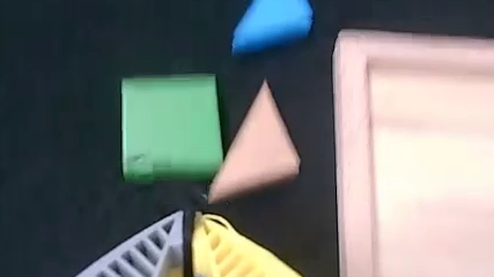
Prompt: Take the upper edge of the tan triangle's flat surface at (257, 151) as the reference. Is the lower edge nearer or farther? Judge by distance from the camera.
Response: Nearer.

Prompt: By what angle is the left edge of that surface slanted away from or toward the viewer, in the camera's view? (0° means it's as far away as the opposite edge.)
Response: 3 deg toward.

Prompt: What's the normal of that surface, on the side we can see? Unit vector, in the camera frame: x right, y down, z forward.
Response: [0.04, -0.41, -0.91]

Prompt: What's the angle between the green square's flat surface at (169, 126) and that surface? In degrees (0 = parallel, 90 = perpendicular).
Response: 3 deg.

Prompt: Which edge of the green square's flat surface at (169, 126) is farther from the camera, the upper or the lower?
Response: Upper.

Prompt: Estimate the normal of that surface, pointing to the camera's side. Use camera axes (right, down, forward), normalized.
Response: [0.09, -0.41, -0.91]

